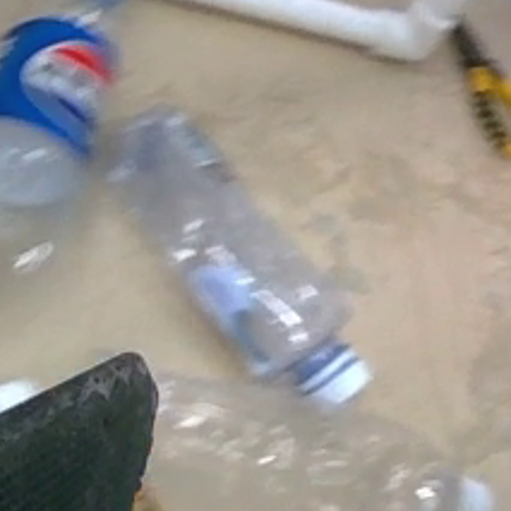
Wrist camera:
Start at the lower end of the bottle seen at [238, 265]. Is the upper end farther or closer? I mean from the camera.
farther
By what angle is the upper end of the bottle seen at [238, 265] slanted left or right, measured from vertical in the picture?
38 degrees left
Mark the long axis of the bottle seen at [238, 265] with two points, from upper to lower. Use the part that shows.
[126, 122] and [346, 402]
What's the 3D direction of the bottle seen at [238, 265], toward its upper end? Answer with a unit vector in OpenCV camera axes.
x=-0.59, y=-0.78, z=0.21
